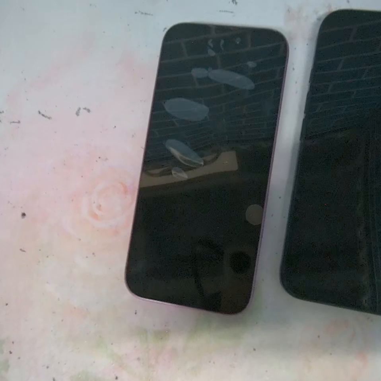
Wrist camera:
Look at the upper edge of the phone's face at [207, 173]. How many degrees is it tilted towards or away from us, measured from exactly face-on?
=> 17 deg away.
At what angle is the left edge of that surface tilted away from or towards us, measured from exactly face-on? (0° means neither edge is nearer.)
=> 7 deg away.
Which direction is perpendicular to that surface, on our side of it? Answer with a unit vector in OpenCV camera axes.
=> [-0.17, -0.24, -0.96]
